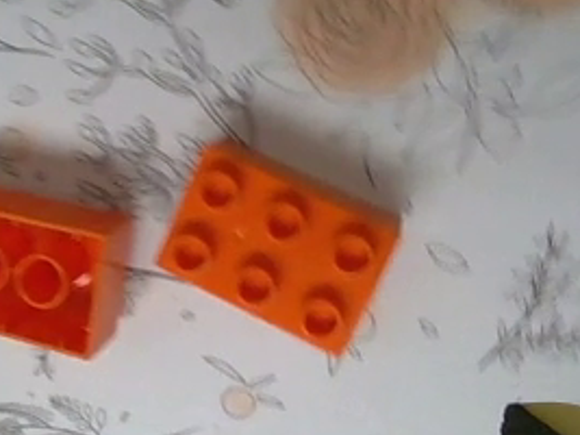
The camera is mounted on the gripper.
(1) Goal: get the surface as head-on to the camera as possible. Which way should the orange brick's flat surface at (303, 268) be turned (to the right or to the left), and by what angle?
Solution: turn it 8 degrees right
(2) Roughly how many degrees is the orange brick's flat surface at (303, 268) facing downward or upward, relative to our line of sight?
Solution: 13 degrees down
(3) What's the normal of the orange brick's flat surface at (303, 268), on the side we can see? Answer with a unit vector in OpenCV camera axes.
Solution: [-0.14, 0.17, -0.98]
